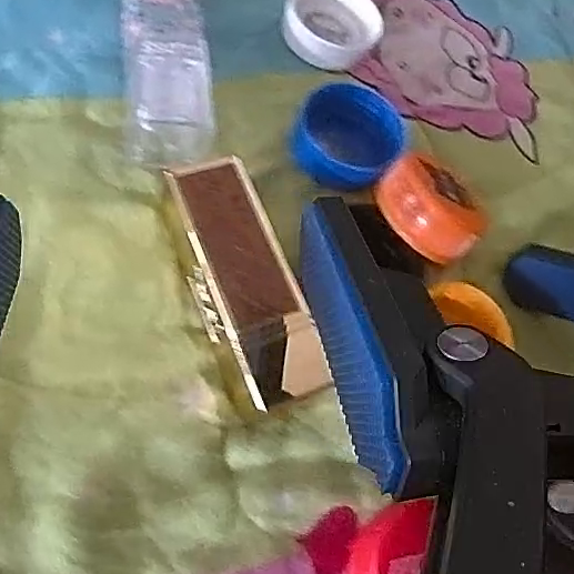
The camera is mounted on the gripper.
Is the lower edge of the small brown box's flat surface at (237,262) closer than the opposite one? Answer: yes
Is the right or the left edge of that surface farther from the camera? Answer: right
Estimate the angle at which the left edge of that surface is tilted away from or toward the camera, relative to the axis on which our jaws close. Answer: toward by 6°
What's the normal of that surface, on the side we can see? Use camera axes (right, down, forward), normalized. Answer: (0.26, -0.37, -0.89)
